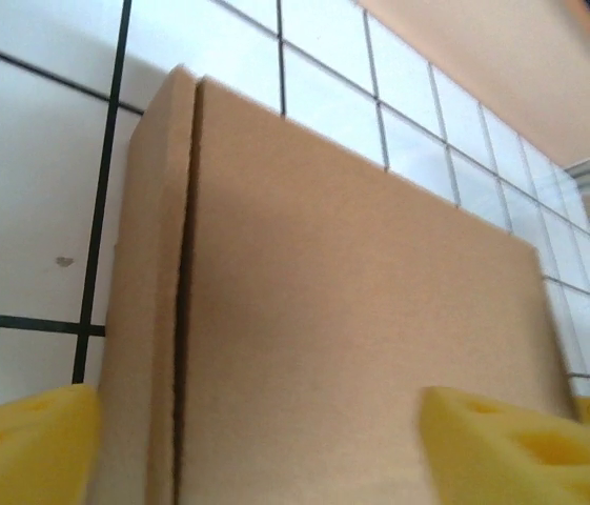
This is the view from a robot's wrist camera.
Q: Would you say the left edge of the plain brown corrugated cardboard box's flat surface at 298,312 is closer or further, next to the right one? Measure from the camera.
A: Closer.
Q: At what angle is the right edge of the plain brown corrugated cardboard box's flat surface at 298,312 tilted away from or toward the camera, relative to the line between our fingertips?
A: 36 degrees away.
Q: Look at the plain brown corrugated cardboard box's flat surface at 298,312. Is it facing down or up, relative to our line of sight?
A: Up.
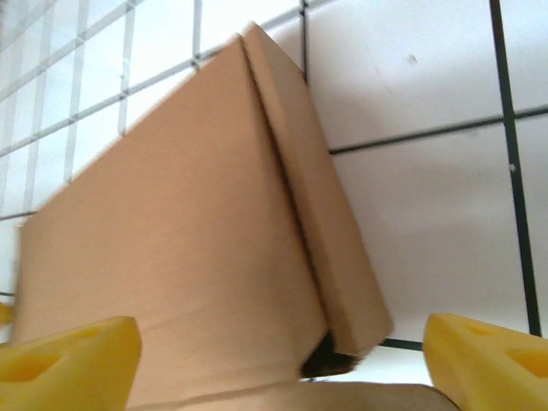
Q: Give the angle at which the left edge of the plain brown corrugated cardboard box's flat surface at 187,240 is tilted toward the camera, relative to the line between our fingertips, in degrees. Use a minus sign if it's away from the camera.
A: -34
